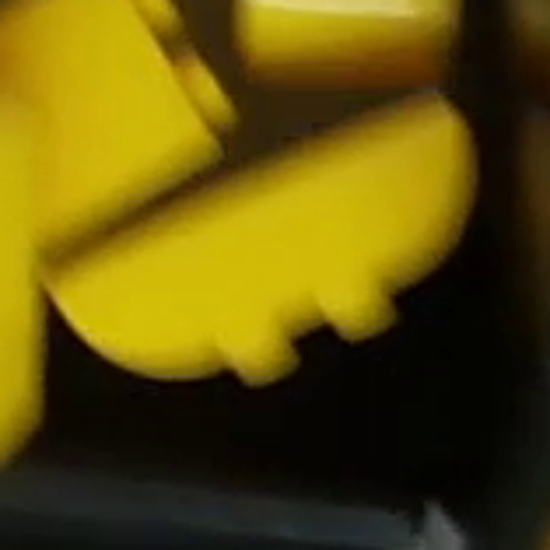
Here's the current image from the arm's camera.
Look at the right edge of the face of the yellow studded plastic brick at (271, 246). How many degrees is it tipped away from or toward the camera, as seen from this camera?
3° away

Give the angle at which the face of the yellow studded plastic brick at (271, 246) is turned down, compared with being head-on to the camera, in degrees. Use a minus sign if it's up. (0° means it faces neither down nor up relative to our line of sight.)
4

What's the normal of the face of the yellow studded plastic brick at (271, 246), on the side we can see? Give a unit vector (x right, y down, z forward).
[0.05, 0.08, -1.00]

